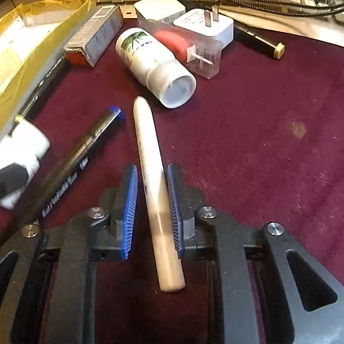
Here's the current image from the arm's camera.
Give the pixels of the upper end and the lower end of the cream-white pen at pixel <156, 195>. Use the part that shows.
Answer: <141, 95> and <172, 292>
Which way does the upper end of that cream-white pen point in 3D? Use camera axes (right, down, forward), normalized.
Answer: [-0.18, -0.87, 0.46]
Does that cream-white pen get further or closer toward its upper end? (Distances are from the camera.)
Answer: further
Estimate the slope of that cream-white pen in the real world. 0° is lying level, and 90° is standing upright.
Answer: 2°
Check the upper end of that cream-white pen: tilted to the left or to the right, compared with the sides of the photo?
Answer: left
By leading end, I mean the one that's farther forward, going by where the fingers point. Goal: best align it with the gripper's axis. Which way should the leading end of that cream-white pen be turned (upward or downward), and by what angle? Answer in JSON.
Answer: {"turn": "down", "degrees": 32}
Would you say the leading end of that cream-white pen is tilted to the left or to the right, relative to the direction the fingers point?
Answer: left
